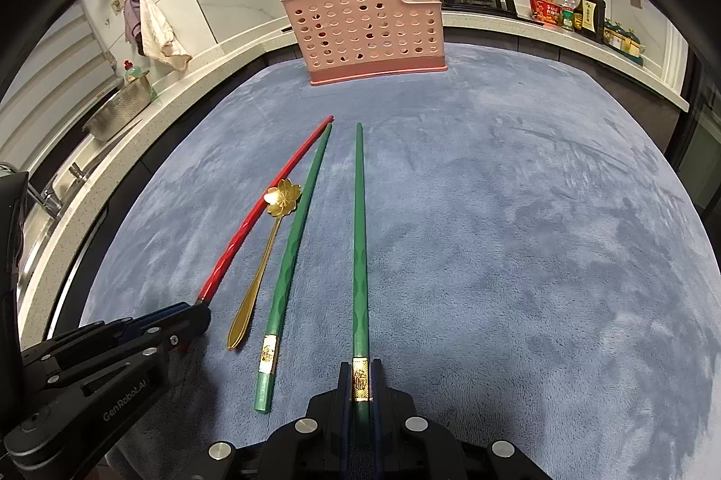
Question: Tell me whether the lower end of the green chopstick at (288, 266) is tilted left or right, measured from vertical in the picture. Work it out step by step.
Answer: Ends: lower (261, 412); upper (330, 124)
Result: left

